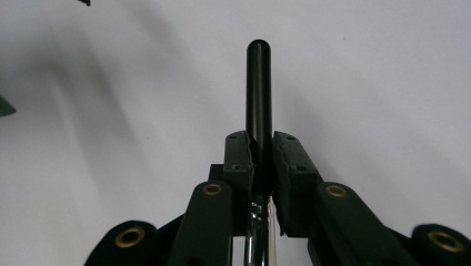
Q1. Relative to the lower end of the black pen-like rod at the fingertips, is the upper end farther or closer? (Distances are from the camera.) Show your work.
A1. Ends: upper [256, 40]; lower [263, 197]
Axis, lower to upper (right, down, forward): [-0.03, -0.99, 0.16]
Result: Farther.

